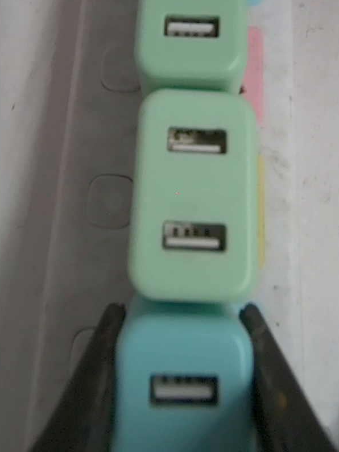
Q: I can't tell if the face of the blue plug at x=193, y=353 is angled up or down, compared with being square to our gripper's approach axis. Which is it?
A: up
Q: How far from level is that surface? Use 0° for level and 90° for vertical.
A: 4°
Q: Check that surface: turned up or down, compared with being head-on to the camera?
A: down
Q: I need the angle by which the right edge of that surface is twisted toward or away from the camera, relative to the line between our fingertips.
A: toward the camera by 1°
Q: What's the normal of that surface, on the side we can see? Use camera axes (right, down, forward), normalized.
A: [-0.04, 0.08, -1.00]
